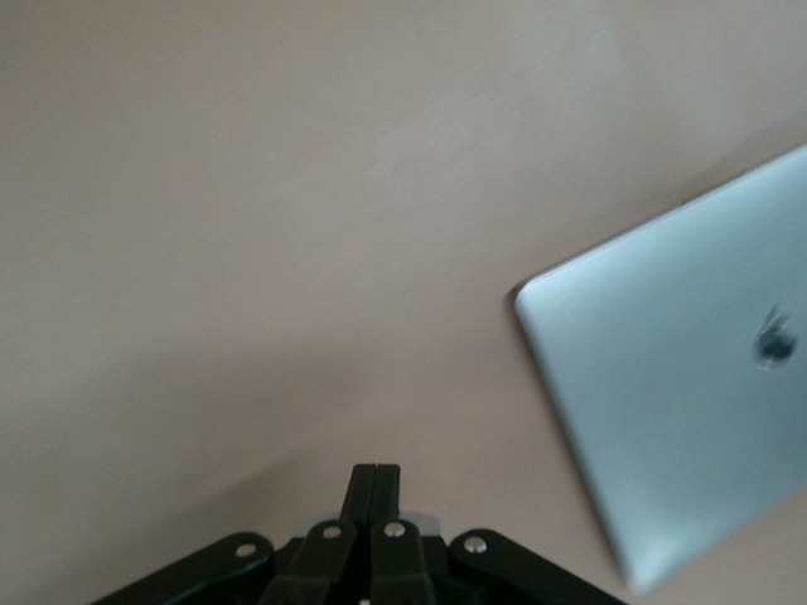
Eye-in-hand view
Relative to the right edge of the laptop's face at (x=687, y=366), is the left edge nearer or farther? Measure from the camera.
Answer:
Nearer
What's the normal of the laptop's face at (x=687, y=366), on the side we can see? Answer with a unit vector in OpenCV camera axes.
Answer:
[0.22, 0.03, -0.97]
